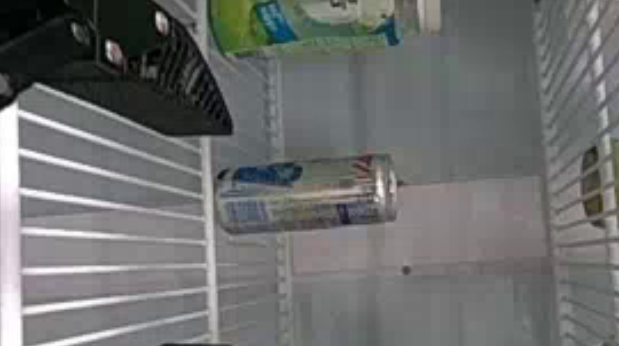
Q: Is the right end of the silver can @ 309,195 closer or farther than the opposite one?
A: Closer
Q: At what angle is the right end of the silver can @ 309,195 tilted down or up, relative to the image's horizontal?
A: Up by 7°
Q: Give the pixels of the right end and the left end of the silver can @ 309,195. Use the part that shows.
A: 396,185 and 217,206
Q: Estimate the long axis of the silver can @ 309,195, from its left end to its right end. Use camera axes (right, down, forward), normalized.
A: [0.96, -0.13, -0.26]
